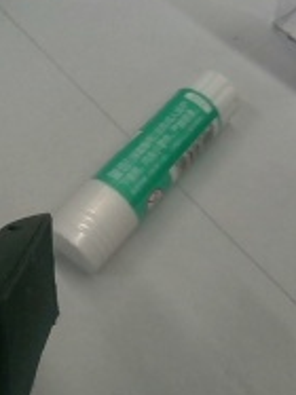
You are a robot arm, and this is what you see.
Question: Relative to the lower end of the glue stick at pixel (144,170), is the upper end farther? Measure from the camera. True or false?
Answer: True

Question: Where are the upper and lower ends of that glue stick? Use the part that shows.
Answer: (228,80) and (64,256)

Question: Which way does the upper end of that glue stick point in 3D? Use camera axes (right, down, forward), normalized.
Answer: [0.63, -0.69, 0.36]

